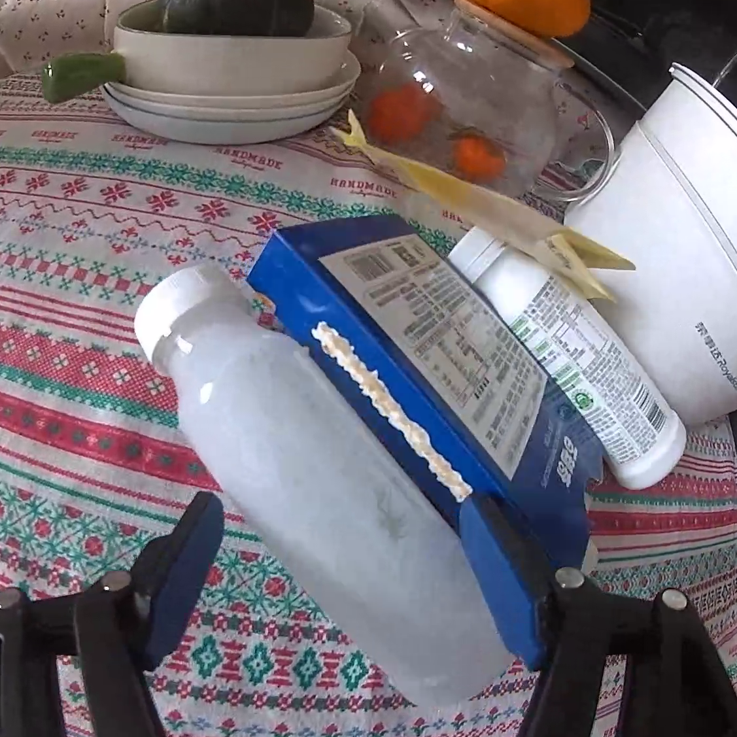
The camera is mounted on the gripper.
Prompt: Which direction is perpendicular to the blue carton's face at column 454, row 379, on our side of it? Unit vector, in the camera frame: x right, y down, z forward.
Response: (0.57, -0.52, -0.64)

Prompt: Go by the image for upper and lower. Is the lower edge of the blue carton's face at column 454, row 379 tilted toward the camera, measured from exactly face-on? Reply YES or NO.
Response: YES

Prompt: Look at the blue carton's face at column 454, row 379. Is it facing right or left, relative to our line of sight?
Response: Right

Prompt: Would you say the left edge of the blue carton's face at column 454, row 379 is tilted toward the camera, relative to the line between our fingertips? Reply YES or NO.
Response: YES

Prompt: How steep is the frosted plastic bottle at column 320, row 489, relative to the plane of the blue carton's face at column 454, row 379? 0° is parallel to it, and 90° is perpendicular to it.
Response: 5 deg

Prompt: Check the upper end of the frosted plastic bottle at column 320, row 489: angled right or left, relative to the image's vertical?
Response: Left

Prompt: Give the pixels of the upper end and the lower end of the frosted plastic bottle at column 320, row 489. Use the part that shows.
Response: column 165, row 279 and column 490, row 682

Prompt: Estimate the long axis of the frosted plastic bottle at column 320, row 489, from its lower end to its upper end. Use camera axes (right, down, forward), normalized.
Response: (-0.64, -0.75, 0.18)

